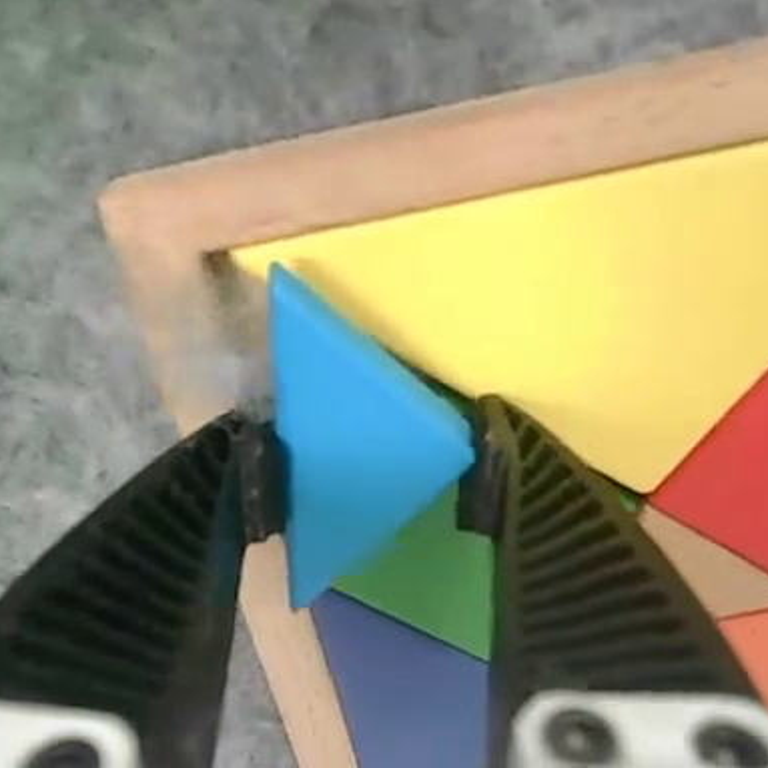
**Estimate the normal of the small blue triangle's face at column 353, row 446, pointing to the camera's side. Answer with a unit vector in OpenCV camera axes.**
[-0.13, 0.45, -0.88]

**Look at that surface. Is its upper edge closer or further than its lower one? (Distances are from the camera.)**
Closer

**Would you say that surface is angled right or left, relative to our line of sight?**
Left

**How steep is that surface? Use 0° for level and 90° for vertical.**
13°

